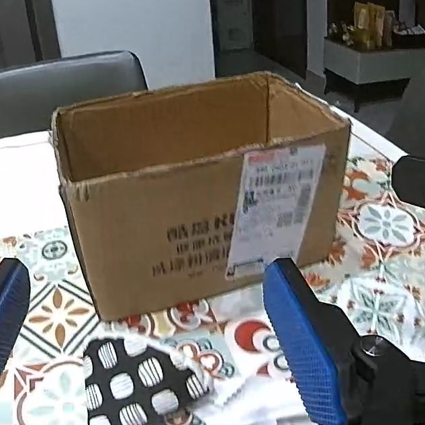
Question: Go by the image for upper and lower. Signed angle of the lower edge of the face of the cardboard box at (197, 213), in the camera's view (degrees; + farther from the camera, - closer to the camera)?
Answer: 38

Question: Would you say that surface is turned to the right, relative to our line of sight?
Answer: Yes.

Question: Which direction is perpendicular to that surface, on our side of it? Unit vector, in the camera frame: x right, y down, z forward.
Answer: (0.35, 0.57, -0.74)

